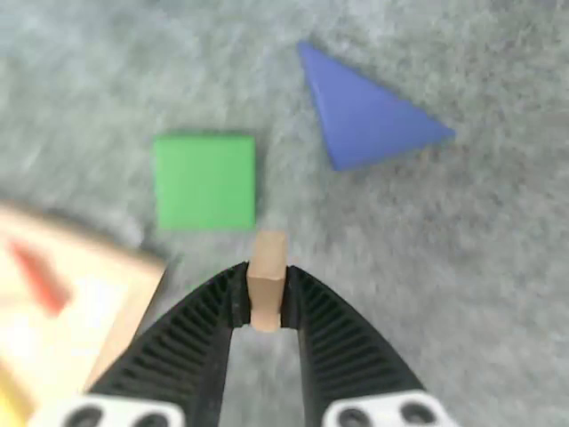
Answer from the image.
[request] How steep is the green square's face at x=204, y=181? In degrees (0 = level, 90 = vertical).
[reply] 2°.
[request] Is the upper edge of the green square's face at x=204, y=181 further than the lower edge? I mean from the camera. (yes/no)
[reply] No.
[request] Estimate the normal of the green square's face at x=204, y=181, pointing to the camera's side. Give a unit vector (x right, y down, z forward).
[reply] [0.10, 0.28, -0.96]
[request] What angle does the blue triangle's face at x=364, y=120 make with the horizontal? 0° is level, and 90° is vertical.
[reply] 1°.
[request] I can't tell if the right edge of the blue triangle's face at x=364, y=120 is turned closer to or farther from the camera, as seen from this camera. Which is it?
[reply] Farther.
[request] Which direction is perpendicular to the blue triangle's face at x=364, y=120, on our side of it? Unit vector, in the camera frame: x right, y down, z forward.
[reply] [0.11, 0.31, -0.94]
